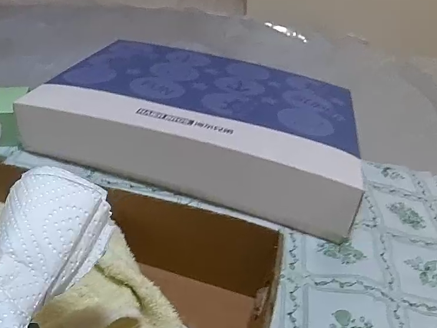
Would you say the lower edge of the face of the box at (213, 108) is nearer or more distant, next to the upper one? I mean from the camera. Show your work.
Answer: Normal (right, down, forward): (0.14, -0.86, -0.50)
Result: Nearer
